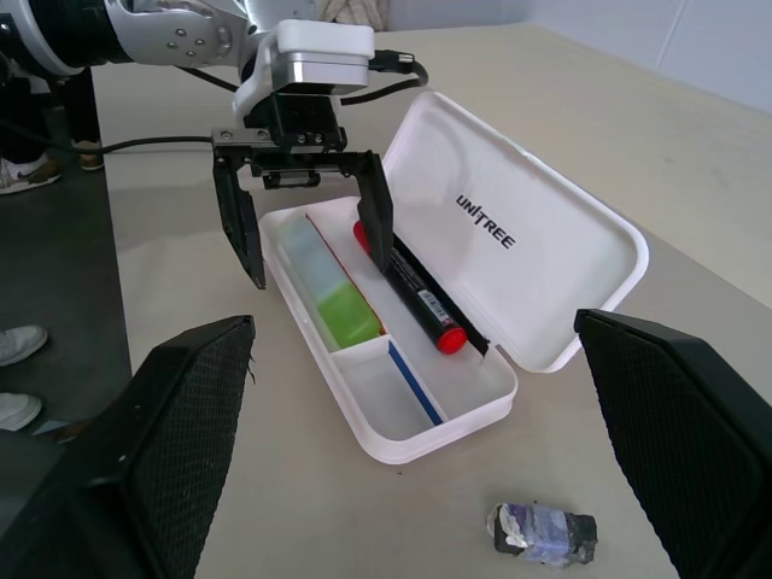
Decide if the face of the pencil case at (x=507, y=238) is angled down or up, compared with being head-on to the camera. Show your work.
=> Normal (right, down, forward): [-0.72, -0.08, -0.69]
Result: up
